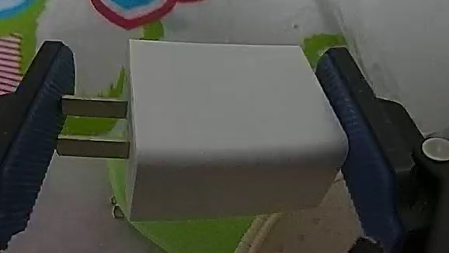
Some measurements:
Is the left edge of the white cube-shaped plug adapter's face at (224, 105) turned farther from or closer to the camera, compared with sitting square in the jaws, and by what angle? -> Closer to the camera by 6 deg.
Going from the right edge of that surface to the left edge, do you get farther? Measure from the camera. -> No.
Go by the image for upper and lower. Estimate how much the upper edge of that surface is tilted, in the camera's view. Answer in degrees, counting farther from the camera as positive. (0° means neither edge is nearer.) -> 41
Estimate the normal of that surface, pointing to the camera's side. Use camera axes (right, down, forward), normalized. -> [0.16, -0.61, -0.78]
